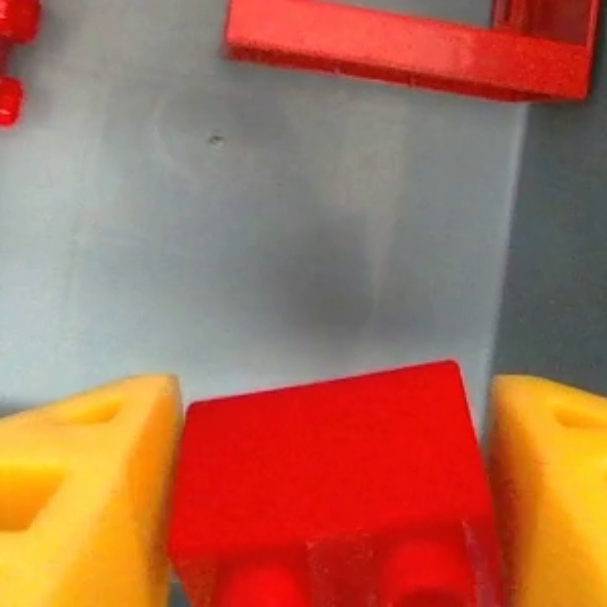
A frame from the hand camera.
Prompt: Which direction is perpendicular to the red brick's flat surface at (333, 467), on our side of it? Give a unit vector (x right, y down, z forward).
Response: x=-0.17, y=-0.71, z=-0.68

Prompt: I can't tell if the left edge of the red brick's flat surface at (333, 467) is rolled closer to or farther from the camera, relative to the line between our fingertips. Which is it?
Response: farther

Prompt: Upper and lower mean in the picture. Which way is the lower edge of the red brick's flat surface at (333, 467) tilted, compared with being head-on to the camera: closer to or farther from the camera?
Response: closer

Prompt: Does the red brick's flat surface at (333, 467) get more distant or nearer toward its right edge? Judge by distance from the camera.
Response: nearer

